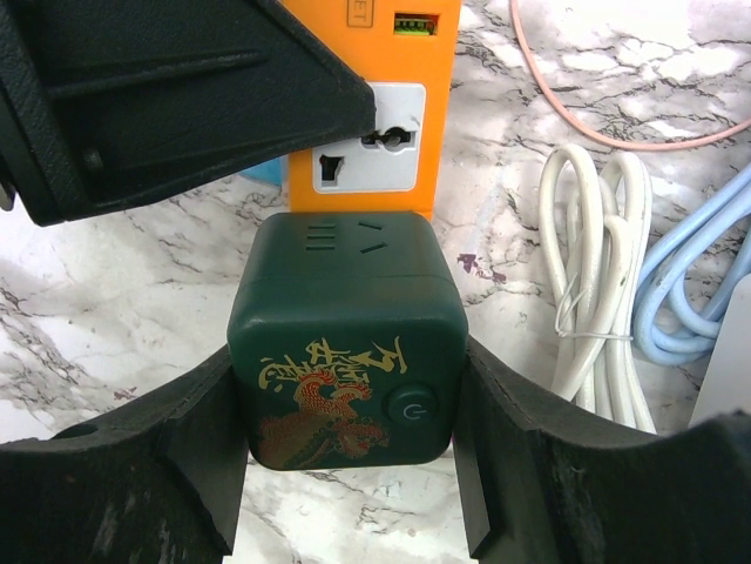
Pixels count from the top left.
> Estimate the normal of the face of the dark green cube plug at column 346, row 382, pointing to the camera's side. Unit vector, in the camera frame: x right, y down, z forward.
[0.06, 0.50, -0.86]
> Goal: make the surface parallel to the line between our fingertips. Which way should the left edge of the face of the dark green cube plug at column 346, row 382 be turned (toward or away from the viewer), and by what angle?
Turn it away from the viewer by 4 degrees
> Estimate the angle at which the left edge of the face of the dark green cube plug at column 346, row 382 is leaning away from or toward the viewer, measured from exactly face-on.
Toward the viewer by 1 degree
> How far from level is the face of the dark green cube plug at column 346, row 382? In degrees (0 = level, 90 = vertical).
31 degrees
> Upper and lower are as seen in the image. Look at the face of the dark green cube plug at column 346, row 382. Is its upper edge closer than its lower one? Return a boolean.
True
